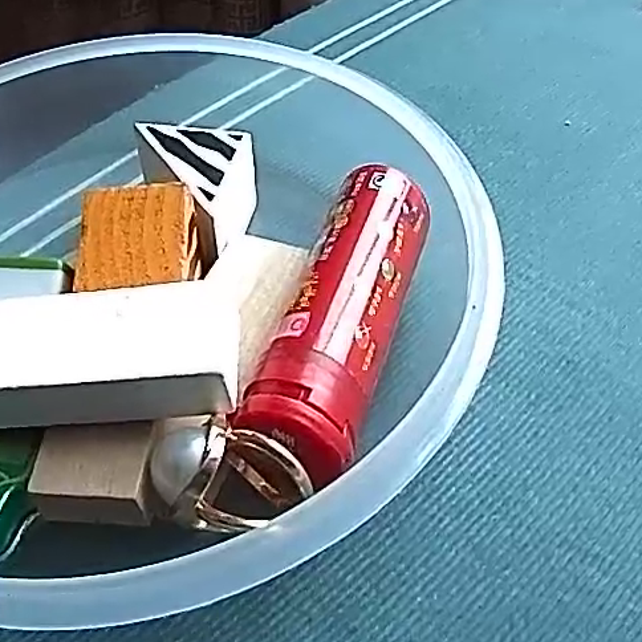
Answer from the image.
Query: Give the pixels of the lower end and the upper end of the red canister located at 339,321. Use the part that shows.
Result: 271,470 and 405,172
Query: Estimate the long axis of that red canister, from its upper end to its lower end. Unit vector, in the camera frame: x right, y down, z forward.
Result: x=-0.34, y=0.72, z=-0.61
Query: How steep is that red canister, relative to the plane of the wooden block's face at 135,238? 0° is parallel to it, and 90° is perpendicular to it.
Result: 6°
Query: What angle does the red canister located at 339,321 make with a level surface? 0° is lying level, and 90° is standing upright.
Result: 2°
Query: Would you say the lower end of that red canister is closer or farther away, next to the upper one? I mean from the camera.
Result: Closer
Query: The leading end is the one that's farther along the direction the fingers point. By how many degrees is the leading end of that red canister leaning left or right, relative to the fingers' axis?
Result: 22° right
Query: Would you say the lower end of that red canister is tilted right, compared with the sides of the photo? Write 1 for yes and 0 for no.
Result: 0
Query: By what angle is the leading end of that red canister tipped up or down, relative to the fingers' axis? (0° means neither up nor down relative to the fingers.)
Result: 32° up
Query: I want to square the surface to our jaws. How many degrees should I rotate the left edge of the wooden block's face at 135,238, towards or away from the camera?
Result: Turn it 1° towards the camera
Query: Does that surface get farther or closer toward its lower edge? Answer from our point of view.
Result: Closer
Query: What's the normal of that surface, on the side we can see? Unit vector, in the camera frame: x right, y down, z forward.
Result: x=-0.02, y=-0.56, z=-0.83
